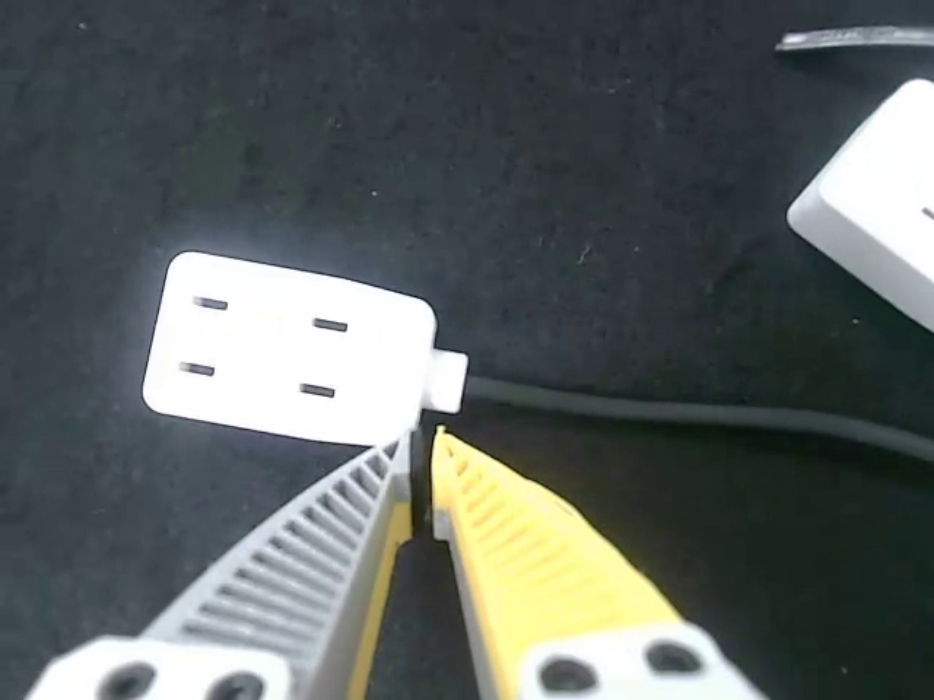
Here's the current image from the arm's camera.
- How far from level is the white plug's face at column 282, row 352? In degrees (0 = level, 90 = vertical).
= 1°.
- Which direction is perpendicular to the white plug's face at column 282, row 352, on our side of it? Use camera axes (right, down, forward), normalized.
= [0.04, -0.04, -1.00]
